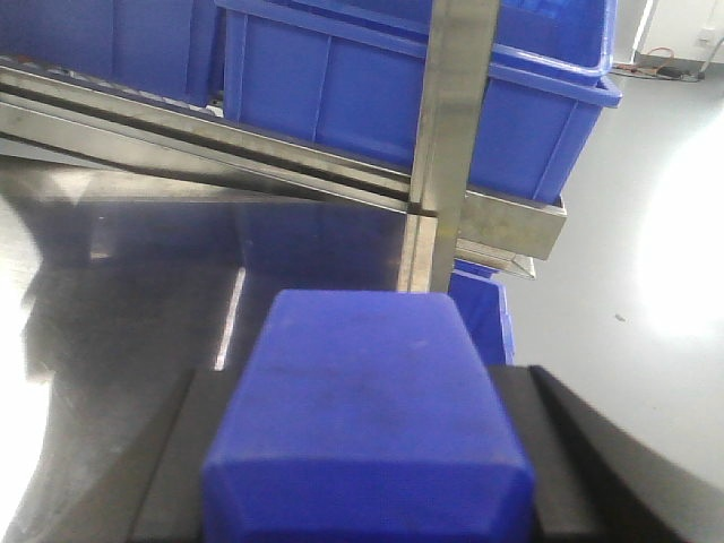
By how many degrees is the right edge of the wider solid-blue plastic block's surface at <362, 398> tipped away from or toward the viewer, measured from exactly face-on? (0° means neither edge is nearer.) Toward by 1 degree
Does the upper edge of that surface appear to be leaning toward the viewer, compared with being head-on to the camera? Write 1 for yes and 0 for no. 0
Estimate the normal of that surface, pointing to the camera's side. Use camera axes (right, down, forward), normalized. [-0.01, -0.93, -0.37]
